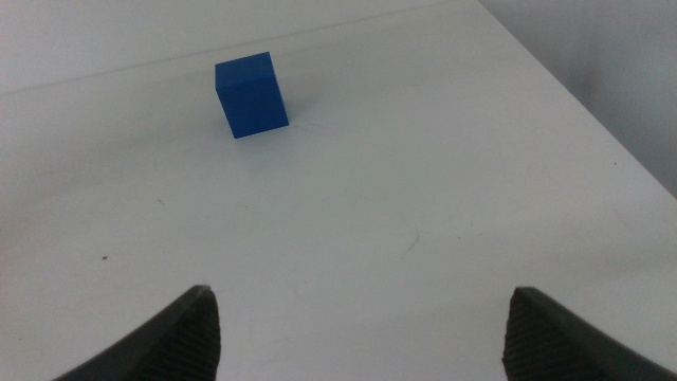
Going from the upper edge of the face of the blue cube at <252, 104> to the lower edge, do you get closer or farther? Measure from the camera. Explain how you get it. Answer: Normal (right, down, forward): [0.21, 0.61, -0.77]
Result: farther
